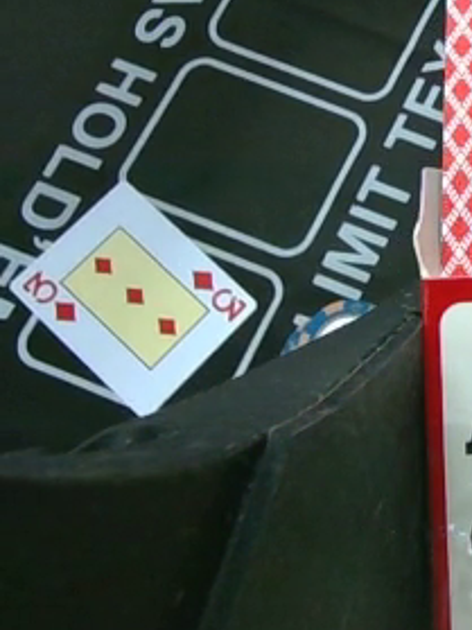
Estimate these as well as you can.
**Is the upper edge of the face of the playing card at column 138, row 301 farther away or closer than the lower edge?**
Farther away.

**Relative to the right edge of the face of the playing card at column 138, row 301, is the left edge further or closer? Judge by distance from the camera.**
Further.

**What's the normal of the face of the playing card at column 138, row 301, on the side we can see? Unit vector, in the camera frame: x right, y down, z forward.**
(-0.41, -0.16, -0.90)

